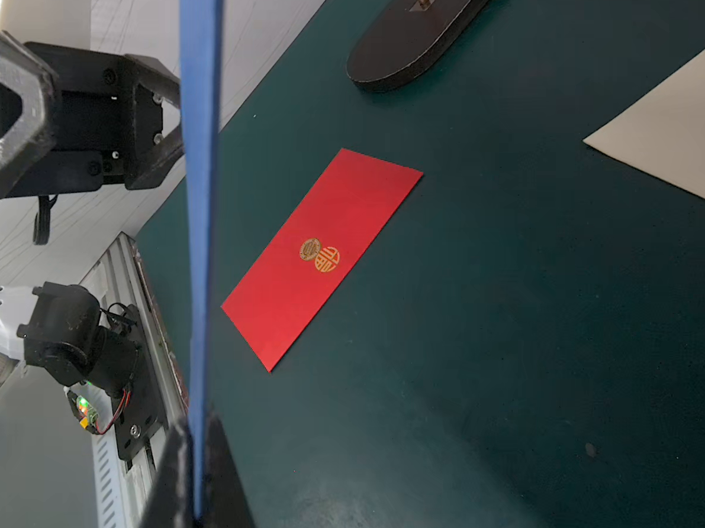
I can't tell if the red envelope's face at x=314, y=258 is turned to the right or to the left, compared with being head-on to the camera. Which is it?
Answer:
left
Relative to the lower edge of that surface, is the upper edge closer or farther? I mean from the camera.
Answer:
farther
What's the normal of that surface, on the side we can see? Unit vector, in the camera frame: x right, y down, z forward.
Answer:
x=-0.46, y=-0.47, z=-0.76
